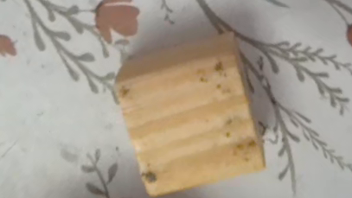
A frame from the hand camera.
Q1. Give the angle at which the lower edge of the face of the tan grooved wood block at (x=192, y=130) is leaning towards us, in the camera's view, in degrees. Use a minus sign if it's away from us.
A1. -26

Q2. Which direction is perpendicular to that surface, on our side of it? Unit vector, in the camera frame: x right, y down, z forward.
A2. [-0.12, 0.40, -0.91]

